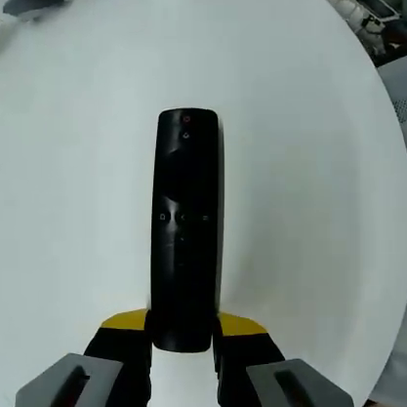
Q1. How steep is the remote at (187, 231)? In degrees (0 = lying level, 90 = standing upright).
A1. 2 degrees

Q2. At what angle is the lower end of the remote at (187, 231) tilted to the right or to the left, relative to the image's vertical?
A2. 3 degrees left

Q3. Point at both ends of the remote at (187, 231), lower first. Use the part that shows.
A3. (181, 352) and (193, 108)

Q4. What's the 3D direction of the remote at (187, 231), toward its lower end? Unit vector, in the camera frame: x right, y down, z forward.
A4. x=-0.04, y=0.99, z=-0.12

